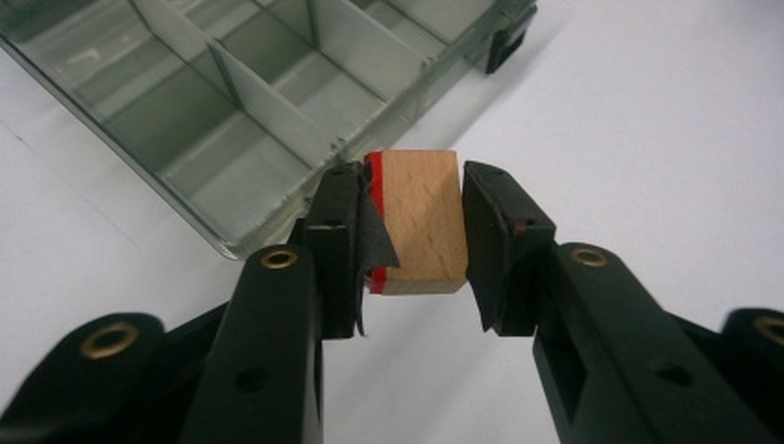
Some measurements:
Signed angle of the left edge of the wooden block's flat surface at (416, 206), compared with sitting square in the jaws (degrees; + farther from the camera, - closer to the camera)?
-11
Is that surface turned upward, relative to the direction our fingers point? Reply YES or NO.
YES
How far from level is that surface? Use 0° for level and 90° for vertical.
15°
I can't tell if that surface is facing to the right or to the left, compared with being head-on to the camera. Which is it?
to the right
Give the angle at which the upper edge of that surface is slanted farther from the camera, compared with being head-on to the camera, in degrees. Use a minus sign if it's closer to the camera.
7
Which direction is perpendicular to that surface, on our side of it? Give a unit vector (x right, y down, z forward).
(0.19, -0.08, -0.98)
